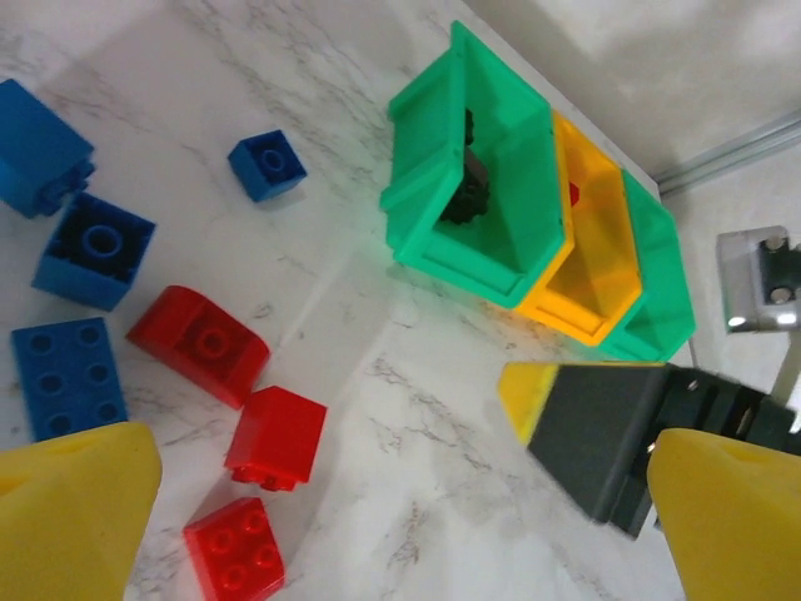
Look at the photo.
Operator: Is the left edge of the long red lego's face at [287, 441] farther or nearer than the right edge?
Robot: nearer
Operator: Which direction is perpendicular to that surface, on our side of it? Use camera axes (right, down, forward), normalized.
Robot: [0.64, -0.29, -0.72]
